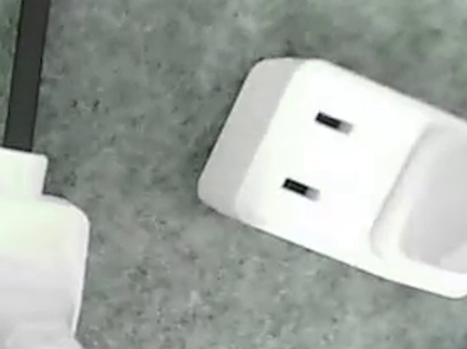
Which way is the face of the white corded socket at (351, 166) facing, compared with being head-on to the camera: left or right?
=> right
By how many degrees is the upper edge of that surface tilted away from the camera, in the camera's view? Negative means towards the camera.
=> -7
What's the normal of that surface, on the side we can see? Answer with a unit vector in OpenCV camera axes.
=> (0.33, 0.12, -0.94)
